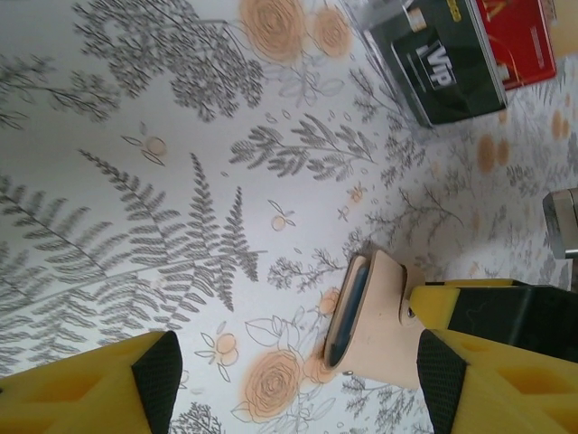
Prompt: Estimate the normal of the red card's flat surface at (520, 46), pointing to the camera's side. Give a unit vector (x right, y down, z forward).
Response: [-0.38, 0.76, -0.53]

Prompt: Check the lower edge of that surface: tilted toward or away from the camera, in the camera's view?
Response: Away

